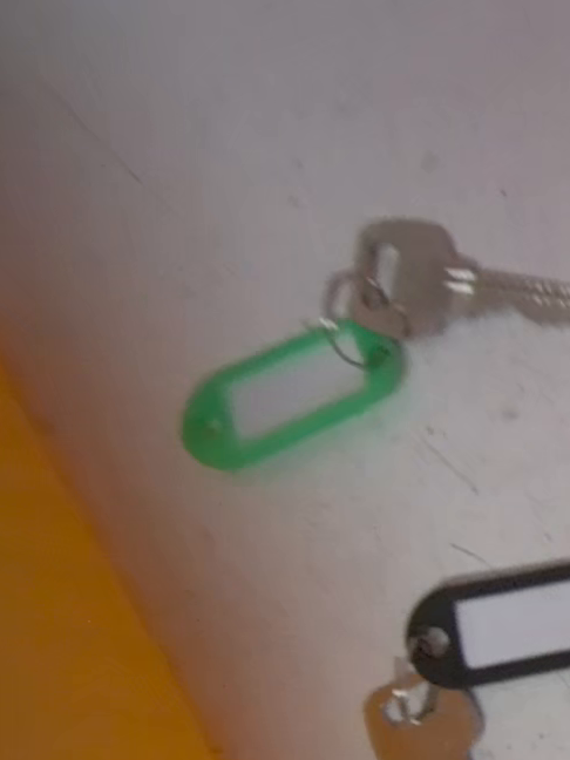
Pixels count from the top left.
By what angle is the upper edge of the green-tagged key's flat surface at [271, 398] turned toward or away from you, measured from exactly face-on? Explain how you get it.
Normal (right, down, forward): (-0.58, -0.26, -0.77)
Result: 18 degrees away
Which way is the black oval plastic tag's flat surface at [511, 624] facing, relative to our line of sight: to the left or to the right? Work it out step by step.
Normal (right, down, forward): (-0.56, -0.27, -0.78)
Result: left
